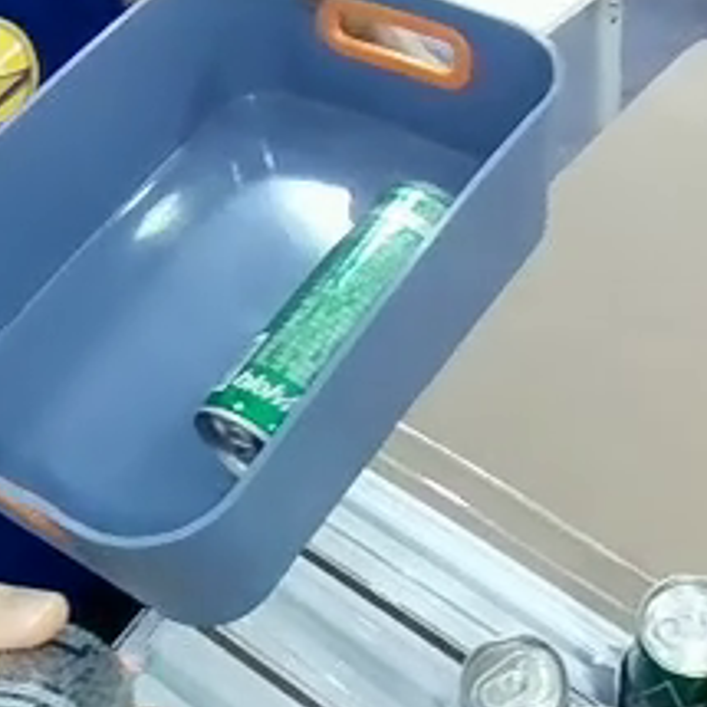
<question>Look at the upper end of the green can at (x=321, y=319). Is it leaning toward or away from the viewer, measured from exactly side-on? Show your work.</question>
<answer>Ends: upper (x=434, y=185); lower (x=212, y=456)
Axis, lower to upper (right, down, forward): (0.54, -0.69, 0.48)
Result: away</answer>
